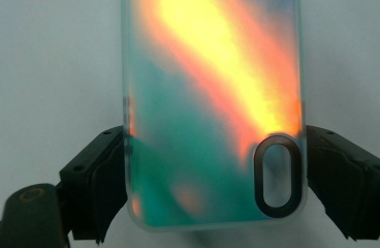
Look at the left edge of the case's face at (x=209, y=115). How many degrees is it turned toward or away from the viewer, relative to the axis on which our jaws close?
toward the viewer by 3°
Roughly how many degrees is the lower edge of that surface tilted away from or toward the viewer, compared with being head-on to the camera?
toward the viewer by 6°
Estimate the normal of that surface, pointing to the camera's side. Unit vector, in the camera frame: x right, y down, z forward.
x=0.03, y=-0.07, z=-1.00
